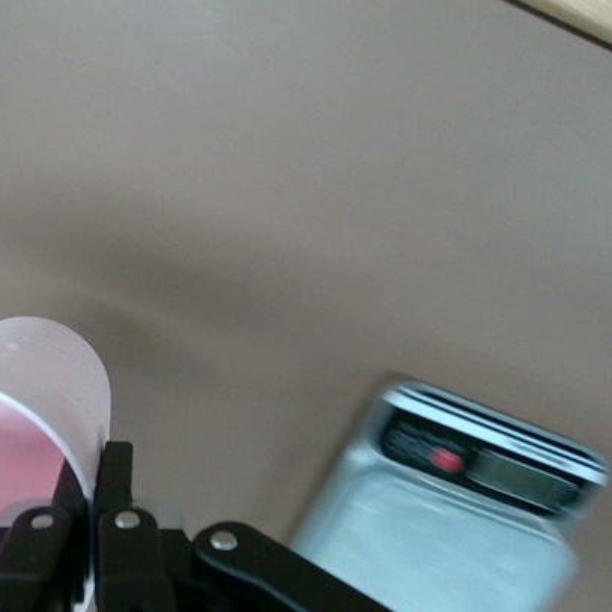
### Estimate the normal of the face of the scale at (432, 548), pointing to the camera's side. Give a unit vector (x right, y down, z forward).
x=0.25, y=0.34, z=-0.91

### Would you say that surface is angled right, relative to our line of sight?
Yes

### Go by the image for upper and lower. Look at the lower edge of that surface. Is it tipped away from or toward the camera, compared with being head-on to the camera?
Away from the camera

